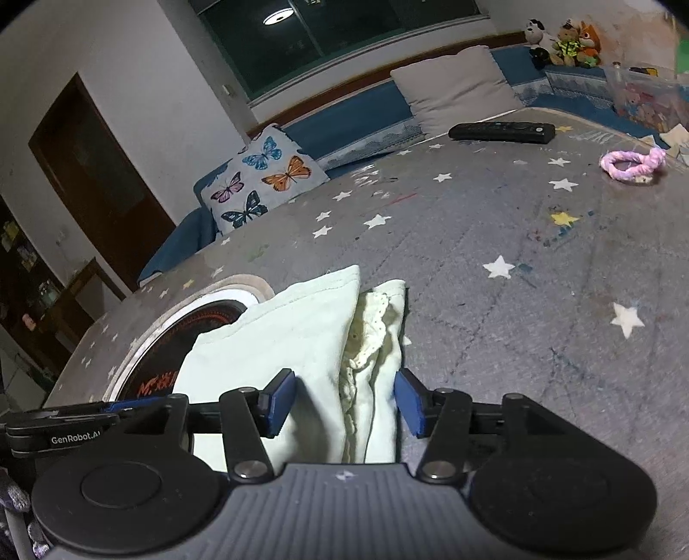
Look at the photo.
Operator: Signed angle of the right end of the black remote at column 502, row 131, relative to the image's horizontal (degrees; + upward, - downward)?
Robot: -1
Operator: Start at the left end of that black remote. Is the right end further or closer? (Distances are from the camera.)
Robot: closer
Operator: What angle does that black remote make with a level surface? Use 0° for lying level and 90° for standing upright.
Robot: 1 degree
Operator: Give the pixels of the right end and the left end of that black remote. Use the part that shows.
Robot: column 555, row 134 and column 448, row 132
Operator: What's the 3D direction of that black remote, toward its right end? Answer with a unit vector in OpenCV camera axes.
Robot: [0.49, 0.29, -0.82]
